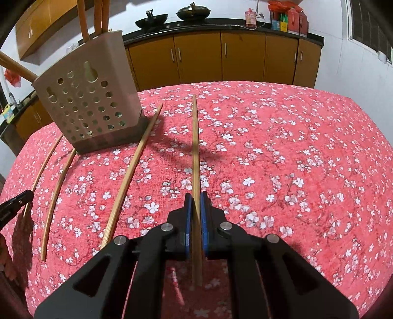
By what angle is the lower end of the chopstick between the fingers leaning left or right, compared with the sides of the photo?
Right by 1°.
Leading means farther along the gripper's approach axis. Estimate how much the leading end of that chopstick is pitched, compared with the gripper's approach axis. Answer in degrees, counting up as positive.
34
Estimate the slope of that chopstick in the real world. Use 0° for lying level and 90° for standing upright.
0°.
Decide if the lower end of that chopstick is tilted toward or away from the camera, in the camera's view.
Toward the camera.
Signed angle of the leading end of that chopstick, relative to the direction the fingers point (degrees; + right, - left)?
-1
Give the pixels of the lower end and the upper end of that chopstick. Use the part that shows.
(197,286) and (195,94)
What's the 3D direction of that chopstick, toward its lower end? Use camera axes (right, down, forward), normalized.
(0.01, 0.76, -0.65)
